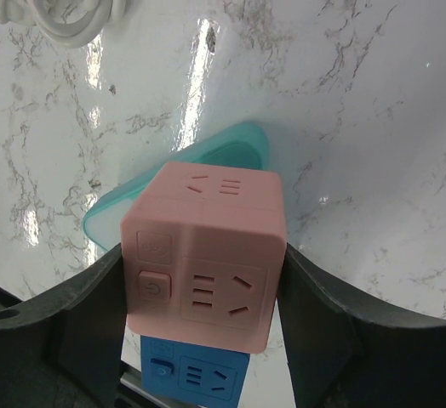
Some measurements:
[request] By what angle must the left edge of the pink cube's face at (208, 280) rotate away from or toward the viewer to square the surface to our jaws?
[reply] Turn it toward the viewer by 7°
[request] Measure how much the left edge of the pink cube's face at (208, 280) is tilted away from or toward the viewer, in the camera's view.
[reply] Away by 8°
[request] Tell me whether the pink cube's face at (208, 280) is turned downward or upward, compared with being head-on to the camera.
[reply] Down
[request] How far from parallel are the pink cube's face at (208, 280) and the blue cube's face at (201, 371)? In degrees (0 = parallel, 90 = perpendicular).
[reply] 3°
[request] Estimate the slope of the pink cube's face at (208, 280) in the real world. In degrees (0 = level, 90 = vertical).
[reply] 18°
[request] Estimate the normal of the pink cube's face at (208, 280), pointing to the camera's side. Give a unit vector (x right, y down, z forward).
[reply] [-0.07, 0.39, -0.92]
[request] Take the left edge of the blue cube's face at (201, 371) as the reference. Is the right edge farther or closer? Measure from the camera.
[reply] Closer
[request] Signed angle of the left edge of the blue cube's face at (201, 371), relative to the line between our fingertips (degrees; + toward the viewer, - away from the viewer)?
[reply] -10
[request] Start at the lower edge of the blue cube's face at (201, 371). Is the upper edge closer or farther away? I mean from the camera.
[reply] Closer
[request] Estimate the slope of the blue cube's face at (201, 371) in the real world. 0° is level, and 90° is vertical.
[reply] 15°
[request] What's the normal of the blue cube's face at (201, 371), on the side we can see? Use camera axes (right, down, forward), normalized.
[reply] [-0.13, 0.37, -0.92]
